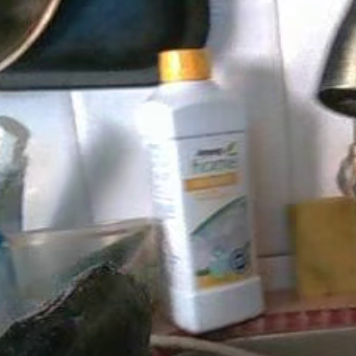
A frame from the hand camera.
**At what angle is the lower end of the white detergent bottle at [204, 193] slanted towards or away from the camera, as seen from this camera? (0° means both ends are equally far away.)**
away by 7°

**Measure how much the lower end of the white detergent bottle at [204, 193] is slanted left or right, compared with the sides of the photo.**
right by 8°

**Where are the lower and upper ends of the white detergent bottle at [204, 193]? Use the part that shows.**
[222, 330] and [185, 49]

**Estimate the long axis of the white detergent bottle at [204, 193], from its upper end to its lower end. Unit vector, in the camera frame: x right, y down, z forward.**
x=0.13, y=0.99, z=0.09

